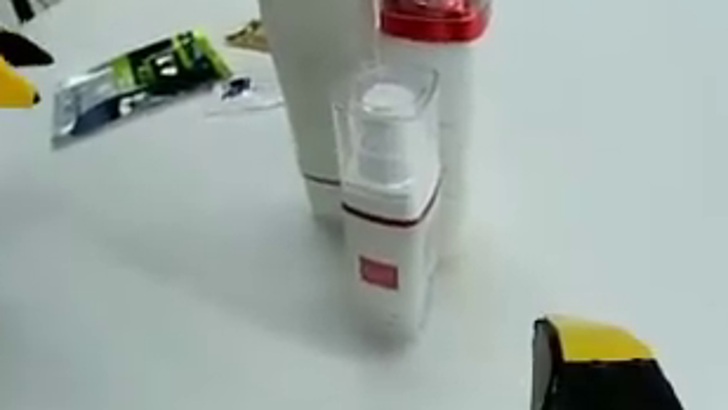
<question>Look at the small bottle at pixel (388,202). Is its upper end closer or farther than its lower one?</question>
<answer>closer</answer>
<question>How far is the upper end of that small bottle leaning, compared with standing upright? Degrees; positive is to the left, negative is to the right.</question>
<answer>-1</answer>
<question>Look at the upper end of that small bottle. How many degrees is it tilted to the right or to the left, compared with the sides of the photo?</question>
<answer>1° to the left</answer>
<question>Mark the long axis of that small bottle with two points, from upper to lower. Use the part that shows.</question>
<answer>(382,66) and (388,338)</answer>
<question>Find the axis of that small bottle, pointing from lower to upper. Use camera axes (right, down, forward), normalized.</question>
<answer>x=-0.05, y=-0.76, z=-0.64</answer>
